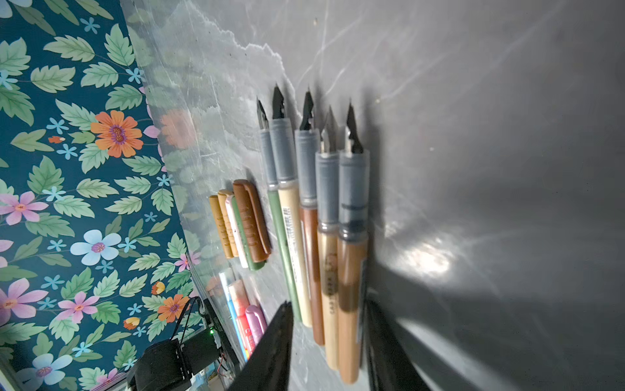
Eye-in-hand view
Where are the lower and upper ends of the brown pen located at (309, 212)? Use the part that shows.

(318, 345) and (302, 90)

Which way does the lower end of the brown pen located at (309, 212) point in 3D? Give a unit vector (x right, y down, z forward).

(0.06, 0.96, 0.29)

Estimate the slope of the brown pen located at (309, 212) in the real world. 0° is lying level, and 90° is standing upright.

3 degrees

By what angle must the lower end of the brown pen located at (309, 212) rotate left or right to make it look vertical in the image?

turn it 3 degrees left

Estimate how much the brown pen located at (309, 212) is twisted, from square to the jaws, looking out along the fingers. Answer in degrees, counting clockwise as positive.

-2

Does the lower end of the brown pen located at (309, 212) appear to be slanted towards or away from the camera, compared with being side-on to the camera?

away

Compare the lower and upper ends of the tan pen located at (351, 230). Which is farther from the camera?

lower

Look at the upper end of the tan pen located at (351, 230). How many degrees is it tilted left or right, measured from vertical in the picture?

1 degree right

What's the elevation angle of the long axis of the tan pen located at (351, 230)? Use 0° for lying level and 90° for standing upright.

3 degrees

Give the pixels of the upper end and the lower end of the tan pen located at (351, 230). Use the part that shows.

(354, 103) and (349, 383)

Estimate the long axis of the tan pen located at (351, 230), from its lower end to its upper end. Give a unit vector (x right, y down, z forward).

(-0.03, -0.95, -0.31)

